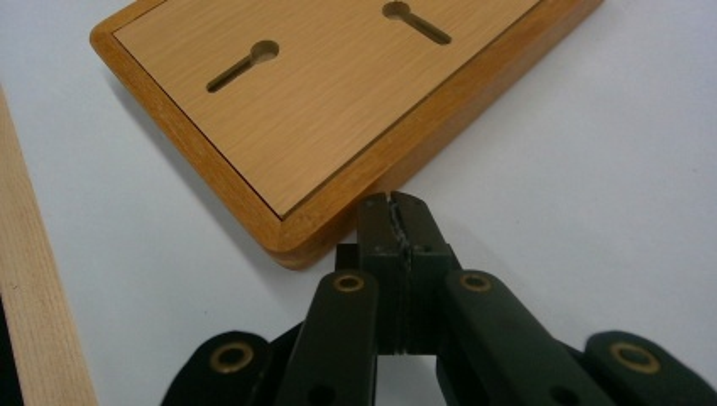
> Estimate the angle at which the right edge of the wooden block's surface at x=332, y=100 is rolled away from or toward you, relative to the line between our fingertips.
toward by 3 deg
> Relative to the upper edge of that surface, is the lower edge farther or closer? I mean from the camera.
closer
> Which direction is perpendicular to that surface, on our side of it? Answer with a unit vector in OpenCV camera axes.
(-0.05, -0.38, -0.92)
